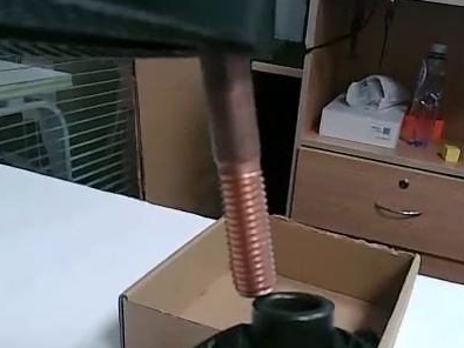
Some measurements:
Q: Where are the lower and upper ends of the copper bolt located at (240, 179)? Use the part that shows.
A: (256, 296) and (222, 51)
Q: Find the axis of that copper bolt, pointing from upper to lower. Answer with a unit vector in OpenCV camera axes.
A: [0.13, 0.99, 0.10]
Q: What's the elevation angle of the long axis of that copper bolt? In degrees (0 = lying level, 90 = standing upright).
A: 72°.
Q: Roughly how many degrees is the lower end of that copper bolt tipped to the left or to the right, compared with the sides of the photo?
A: Right by 8°.
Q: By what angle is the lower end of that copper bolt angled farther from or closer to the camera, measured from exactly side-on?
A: Farther by 7°.
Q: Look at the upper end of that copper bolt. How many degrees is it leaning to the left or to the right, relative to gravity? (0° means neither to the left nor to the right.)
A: Left by 12°.
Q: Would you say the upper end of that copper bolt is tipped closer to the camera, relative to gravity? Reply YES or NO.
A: NO
